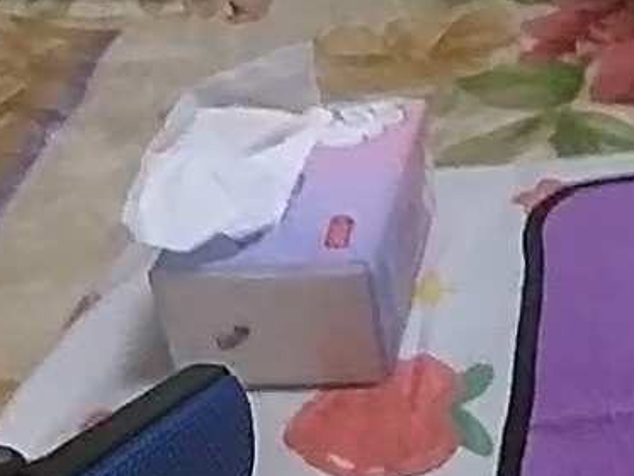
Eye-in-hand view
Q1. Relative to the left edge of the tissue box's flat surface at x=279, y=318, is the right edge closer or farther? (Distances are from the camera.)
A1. Closer

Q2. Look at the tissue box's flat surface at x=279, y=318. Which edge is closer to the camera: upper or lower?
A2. The upper edge

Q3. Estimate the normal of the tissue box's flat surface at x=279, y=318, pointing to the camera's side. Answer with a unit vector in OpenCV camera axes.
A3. x=-0.21, y=0.45, z=-0.87

